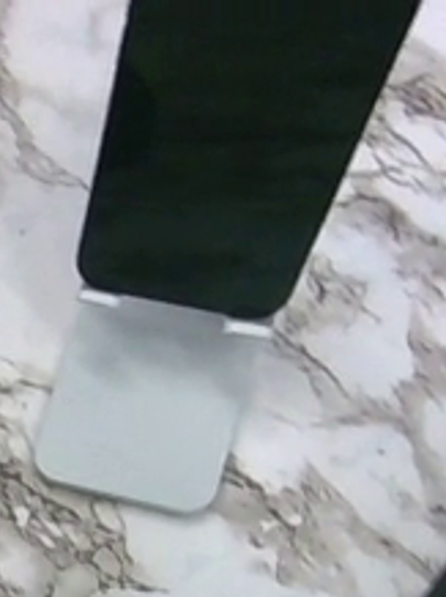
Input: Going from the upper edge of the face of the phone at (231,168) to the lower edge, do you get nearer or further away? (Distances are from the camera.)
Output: Further away.
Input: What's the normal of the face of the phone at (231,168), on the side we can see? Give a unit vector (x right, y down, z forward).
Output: x=-0.14, y=0.63, z=-0.77
